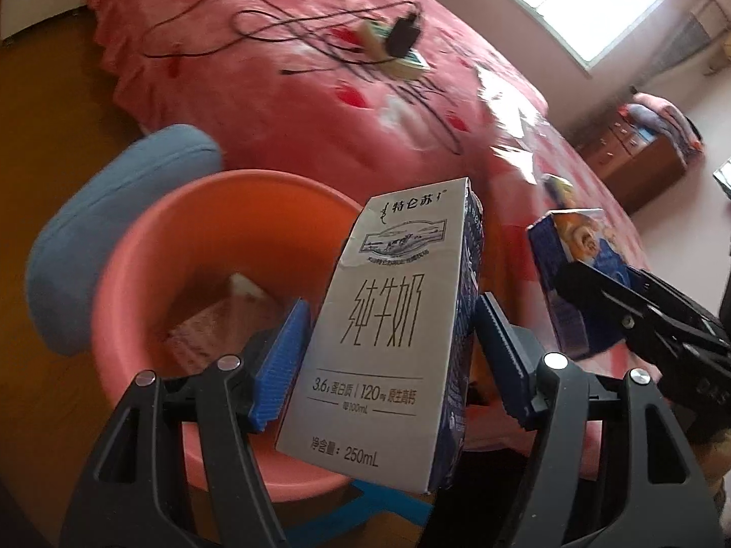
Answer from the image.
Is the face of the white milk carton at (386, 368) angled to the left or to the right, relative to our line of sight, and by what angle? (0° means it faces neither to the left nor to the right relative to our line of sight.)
To the left by 24 deg.

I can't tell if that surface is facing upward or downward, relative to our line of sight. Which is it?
Upward.

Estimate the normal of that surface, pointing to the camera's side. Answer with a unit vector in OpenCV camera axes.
[-0.44, -0.46, -0.77]

